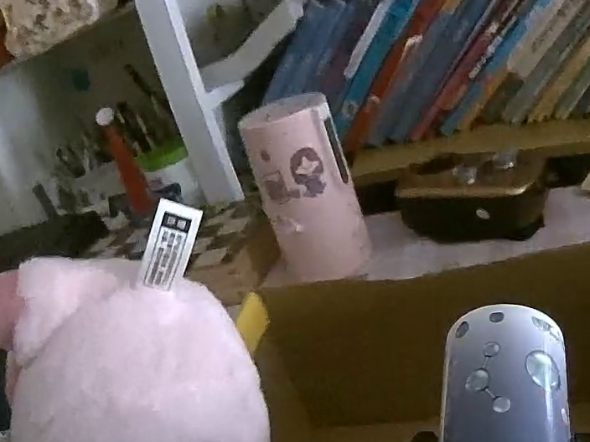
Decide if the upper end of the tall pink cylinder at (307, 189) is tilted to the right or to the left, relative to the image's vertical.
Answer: Left.
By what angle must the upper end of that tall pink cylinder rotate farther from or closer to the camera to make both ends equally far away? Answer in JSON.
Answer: {"turn": "farther", "degrees": 19}
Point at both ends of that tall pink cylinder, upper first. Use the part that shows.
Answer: (279, 100) and (338, 278)
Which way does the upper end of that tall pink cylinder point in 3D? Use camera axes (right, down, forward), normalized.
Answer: (-0.32, -0.88, -0.36)
